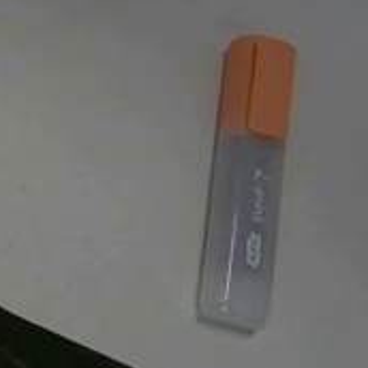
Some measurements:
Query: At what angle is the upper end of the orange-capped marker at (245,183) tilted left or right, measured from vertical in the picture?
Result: right by 5 degrees
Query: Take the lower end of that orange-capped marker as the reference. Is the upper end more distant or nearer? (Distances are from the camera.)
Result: more distant
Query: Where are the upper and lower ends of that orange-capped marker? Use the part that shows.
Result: (259,37) and (232,327)
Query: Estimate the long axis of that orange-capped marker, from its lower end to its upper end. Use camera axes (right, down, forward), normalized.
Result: x=0.09, y=-0.96, z=0.27
